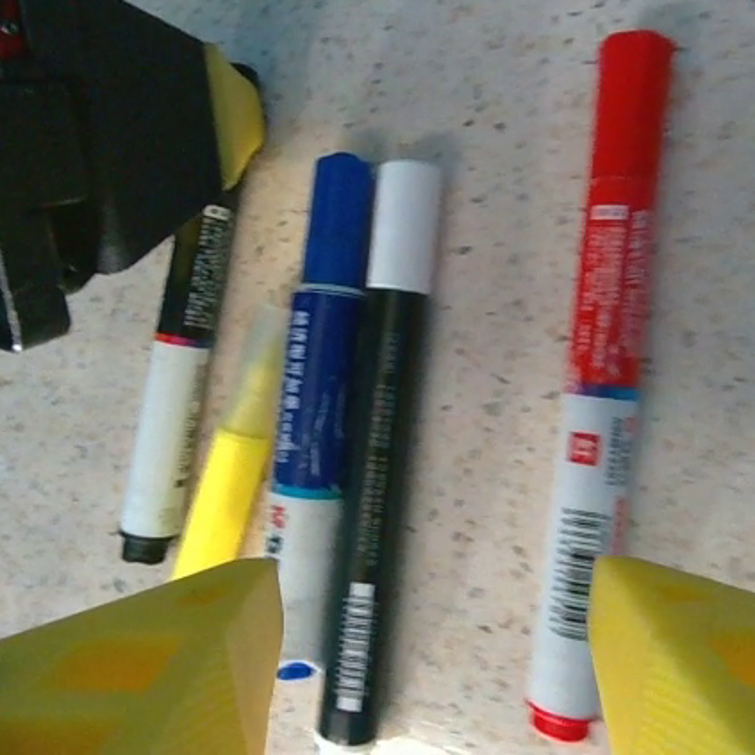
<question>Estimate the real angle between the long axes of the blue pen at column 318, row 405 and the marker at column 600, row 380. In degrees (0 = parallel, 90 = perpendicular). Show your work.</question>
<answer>Ends: upper column 345, row 153; lower column 289, row 677
Axis, lower to upper (right, down, forward): x=0.10, y=-0.99, z=0.01
Other ends: upper column 641, row 31; lower column 554, row 739
Other axis, lower to upper: x=0.13, y=-0.99, z=-0.03
Result: 3 deg.</answer>
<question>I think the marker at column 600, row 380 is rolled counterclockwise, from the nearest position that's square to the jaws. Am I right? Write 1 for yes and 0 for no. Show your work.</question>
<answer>Ends: upper column 641, row 31; lower column 554, row 739
Axis, lower to upper (right, down, forward): x=0.13, y=-0.99, z=-0.03
Fingers: x=0.06, y=-0.50, z=0.87
Result: 0</answer>
